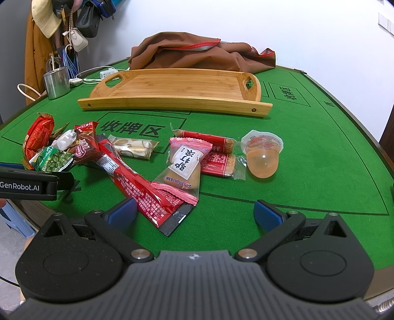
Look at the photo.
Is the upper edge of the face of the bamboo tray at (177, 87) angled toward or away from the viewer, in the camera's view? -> Away
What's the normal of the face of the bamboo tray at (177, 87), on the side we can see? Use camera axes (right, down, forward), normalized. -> [0.02, -0.77, -0.63]
